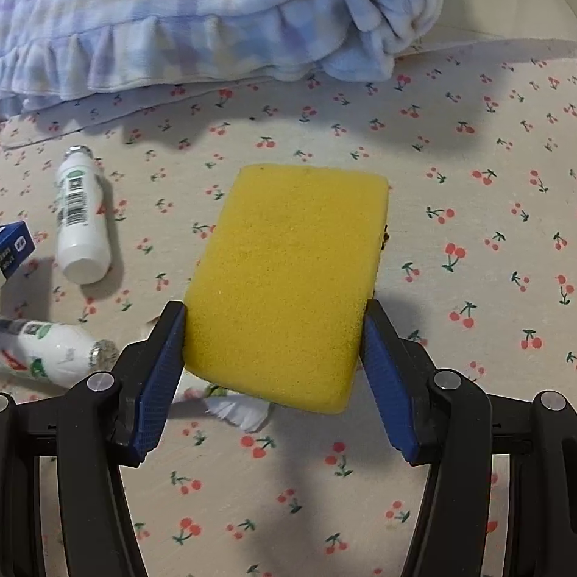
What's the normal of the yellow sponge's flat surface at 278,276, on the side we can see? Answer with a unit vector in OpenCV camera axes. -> (-0.14, -0.39, -0.91)
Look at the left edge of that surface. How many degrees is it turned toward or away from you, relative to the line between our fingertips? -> 10° away
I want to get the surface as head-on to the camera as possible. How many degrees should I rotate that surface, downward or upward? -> Turn it 25° down
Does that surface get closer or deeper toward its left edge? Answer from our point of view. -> Deeper
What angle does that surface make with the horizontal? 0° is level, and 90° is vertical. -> 2°
